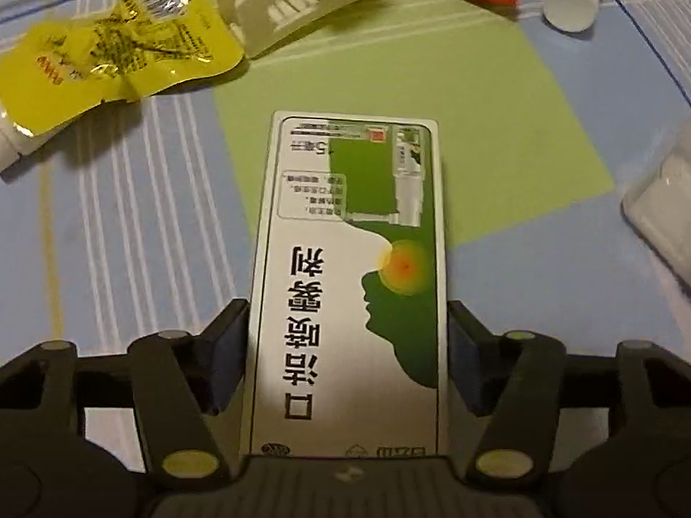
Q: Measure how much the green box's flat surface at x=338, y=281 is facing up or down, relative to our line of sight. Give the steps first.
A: Normal (right, down, forward): (0.06, -0.35, -0.93)
Result: Up by 18 degrees
